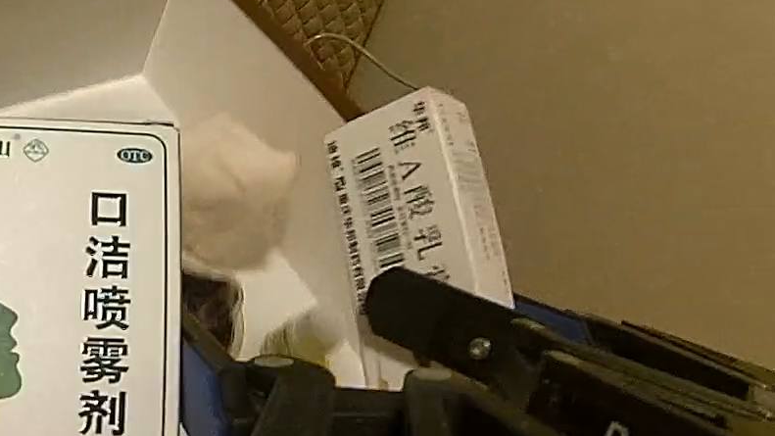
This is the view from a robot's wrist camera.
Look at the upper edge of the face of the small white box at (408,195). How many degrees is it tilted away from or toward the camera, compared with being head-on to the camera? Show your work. Normal (right, down, forward): x=-0.48, y=-0.05, z=-0.87
Result: Away by 5 deg.
